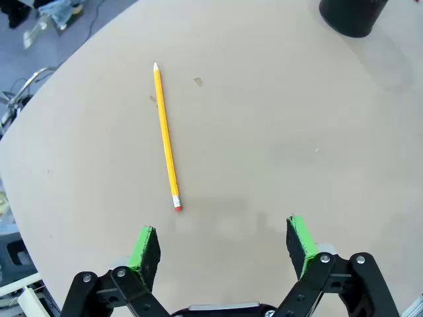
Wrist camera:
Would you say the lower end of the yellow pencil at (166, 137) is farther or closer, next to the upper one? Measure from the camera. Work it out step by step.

Ends: lower (179, 211); upper (155, 62)
Axis, upper to lower (right, down, forward): (0.19, 0.97, -0.15)
Result: Closer.

